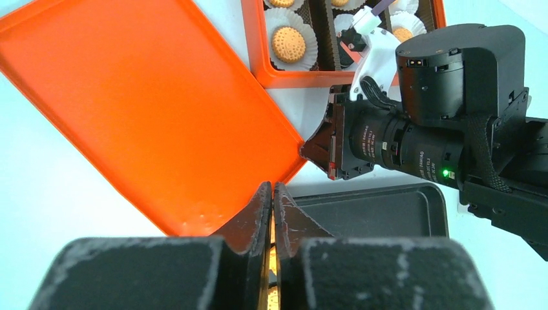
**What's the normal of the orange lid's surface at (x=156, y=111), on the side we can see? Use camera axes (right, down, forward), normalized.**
x=0.37, y=-0.07, z=-0.93

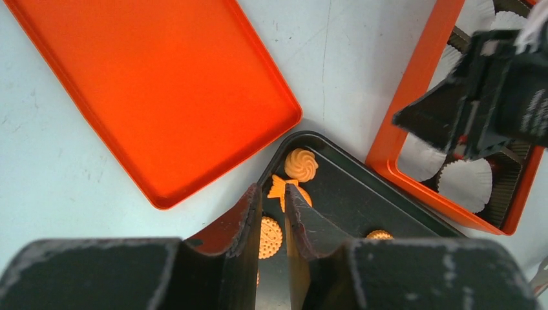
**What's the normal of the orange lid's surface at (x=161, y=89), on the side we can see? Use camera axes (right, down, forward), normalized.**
x=0.23, y=-0.03, z=-0.97

